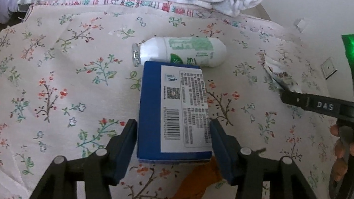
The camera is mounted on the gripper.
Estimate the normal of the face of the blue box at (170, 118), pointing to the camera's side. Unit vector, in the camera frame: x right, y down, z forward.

x=0.19, y=-0.46, z=-0.87

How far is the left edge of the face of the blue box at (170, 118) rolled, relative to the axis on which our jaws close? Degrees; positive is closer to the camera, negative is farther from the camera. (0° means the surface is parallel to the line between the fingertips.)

9

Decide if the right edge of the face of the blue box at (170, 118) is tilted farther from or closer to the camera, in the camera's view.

farther from the camera

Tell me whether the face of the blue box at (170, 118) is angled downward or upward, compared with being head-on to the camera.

upward

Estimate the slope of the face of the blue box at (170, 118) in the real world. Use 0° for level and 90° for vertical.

1 deg

